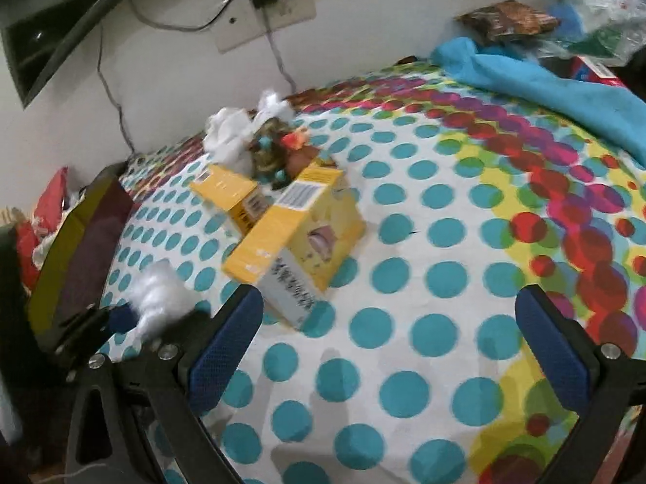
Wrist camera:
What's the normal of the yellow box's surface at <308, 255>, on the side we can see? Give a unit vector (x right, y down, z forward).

(0.76, 0.21, -0.62)

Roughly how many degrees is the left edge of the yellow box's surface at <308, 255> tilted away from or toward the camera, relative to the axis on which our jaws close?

toward by 61 deg

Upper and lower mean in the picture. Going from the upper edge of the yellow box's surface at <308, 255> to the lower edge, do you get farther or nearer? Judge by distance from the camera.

farther

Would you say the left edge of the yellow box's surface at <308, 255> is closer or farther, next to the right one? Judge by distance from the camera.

closer

